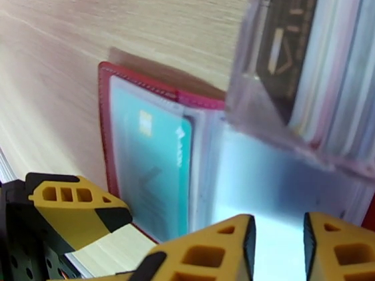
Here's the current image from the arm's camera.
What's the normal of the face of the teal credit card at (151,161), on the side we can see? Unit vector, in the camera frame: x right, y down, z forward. x=-0.64, y=0.32, z=-0.70
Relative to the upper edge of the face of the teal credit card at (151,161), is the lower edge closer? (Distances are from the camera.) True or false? false
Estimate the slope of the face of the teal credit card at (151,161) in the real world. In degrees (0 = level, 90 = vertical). 4 degrees
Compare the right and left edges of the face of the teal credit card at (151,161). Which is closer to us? right
